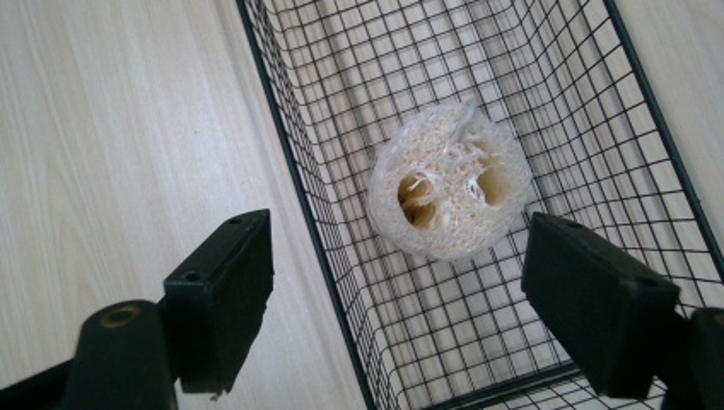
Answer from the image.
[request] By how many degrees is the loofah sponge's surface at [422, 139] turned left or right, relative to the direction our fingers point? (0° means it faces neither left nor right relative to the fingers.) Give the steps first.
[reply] Normal (right, down, forward): x=0.01, y=0.17, z=-0.98
Fingers: x=-0.01, y=-0.31, z=0.95
Result: 0°
